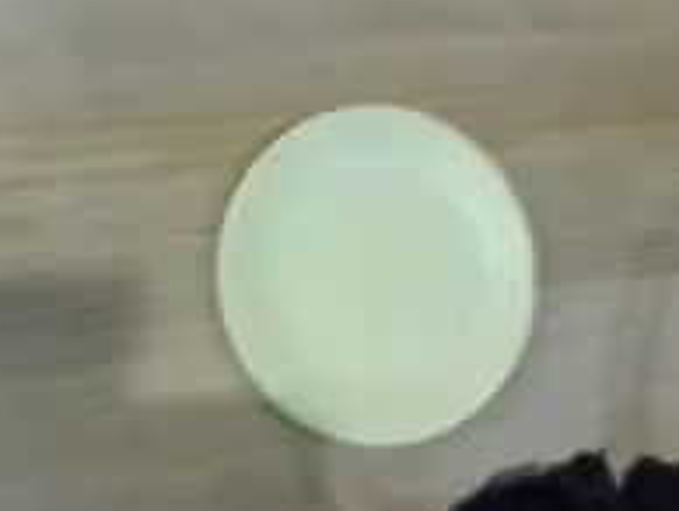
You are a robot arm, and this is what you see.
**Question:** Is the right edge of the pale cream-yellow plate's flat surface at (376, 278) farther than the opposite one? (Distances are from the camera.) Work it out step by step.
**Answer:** Normal (right, down, forward): x=0.31, y=-0.09, z=-0.95
Result: Yes

